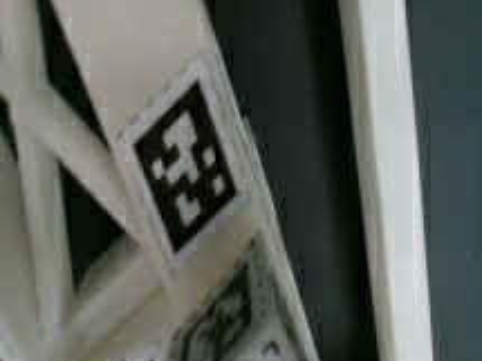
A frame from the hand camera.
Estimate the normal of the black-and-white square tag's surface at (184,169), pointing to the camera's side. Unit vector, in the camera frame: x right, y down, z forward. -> [0.02, 0.24, -0.97]
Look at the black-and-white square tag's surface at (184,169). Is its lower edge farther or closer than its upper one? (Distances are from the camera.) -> Farther
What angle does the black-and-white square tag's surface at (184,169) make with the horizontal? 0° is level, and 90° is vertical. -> 2 deg
